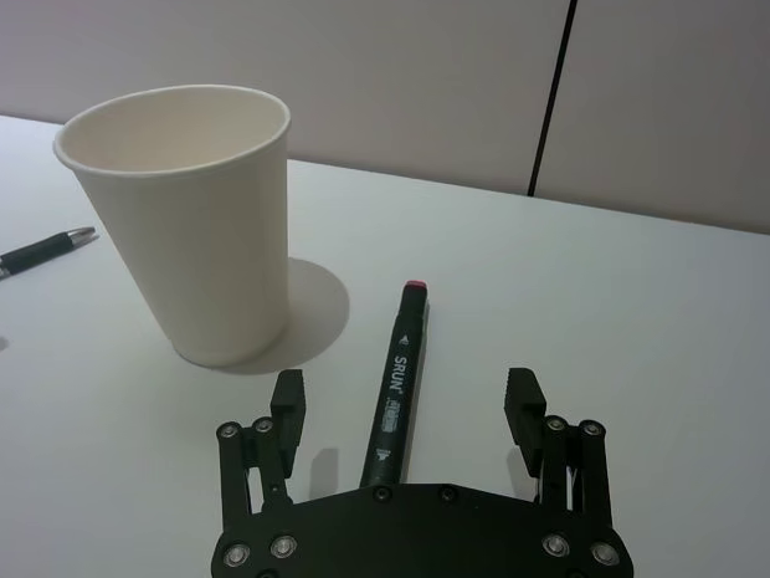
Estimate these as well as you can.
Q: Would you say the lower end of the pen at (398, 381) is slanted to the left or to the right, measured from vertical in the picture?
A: To the left.
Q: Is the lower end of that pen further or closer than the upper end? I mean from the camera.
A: Closer.
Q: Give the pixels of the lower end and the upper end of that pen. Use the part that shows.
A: (379, 490) and (416, 280)
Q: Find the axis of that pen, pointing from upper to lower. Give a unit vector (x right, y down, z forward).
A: (-0.16, 0.66, -0.74)
